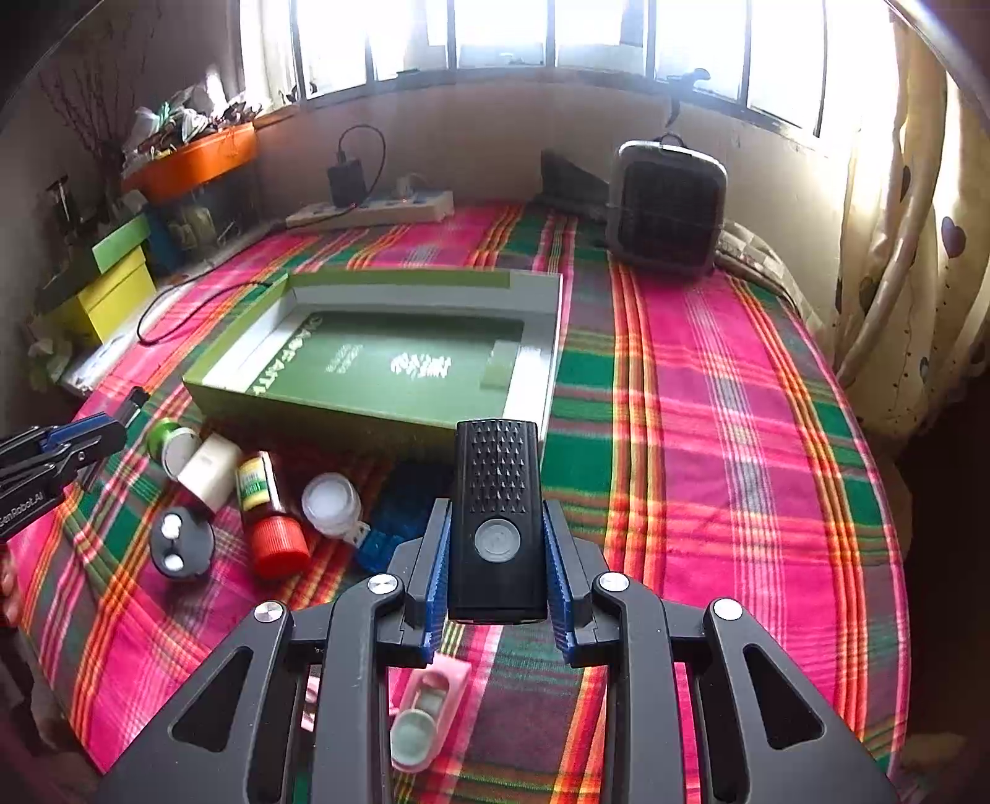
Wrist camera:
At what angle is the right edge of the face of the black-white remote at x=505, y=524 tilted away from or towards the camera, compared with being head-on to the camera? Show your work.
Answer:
Normal (right, down, forward): x=-0.03, y=-0.61, z=-0.80
Result: Towards by 1 deg.
